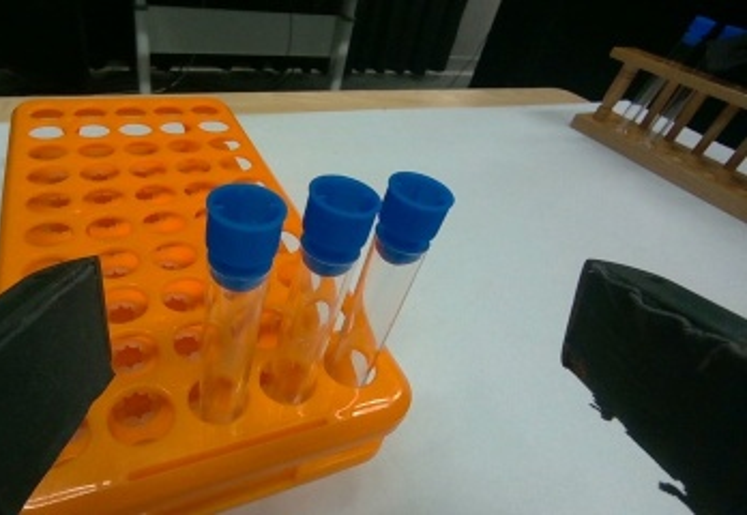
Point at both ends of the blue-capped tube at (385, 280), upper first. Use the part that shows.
(430, 177) and (340, 382)
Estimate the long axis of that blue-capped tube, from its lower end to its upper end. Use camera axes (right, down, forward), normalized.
[0.28, -0.73, -0.62]
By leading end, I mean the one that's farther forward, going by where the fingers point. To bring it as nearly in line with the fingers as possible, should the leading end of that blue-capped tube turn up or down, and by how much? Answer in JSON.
{"turn": "up", "degrees": 65}
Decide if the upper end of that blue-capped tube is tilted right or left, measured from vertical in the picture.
Right.
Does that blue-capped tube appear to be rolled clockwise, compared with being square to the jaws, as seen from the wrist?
Yes.
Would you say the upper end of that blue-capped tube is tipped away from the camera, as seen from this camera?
No.
